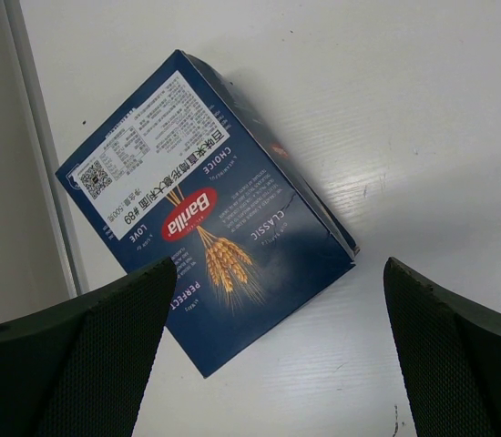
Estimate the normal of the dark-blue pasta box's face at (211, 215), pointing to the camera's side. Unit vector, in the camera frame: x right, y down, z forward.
(-0.31, 0.02, -0.95)
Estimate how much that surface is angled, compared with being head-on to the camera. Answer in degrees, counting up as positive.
0
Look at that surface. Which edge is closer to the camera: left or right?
The right edge.
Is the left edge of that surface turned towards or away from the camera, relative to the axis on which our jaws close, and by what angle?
11° away from the camera.
